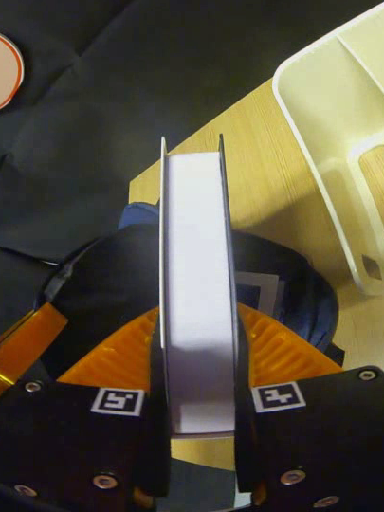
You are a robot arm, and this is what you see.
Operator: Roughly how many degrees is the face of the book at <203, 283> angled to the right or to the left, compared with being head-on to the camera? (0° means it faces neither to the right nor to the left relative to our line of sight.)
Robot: 0°
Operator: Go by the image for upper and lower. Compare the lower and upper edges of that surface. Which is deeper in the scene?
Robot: Upper
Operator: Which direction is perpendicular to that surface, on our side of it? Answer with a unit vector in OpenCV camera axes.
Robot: x=-0.04, y=-0.26, z=-0.96
